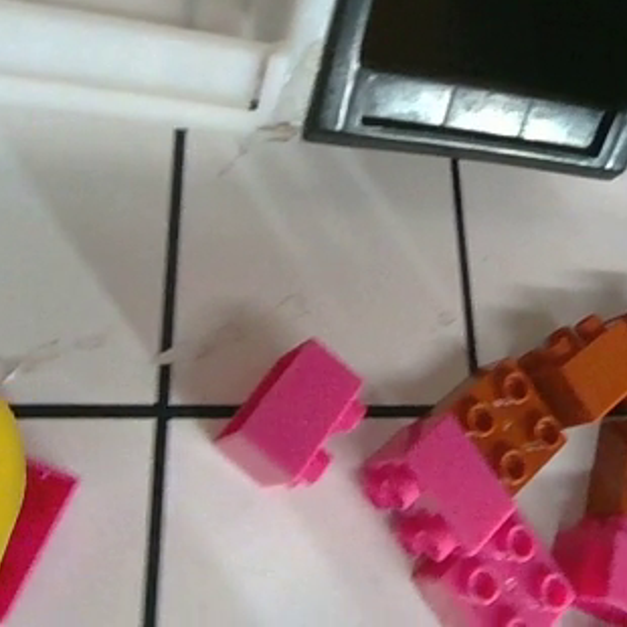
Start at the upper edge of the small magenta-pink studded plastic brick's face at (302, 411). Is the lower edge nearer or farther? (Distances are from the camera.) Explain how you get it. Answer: Normal (right, down, forward): x=0.28, y=-0.25, z=-0.93
Result: Nearer.
